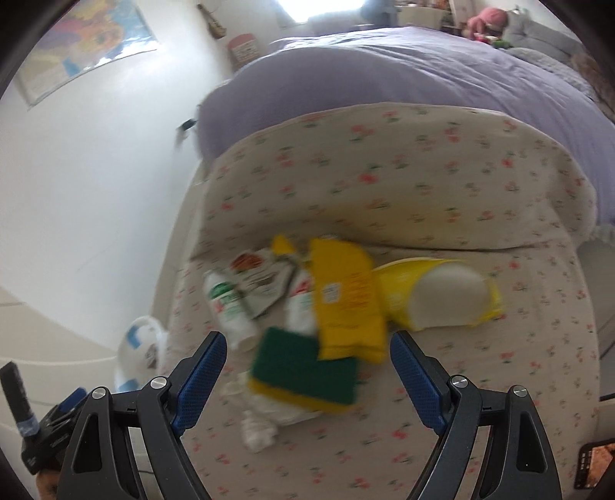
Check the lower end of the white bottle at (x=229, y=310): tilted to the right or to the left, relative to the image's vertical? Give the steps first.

Ends: lower (x=250, y=350); upper (x=210, y=269)
Result: Right.

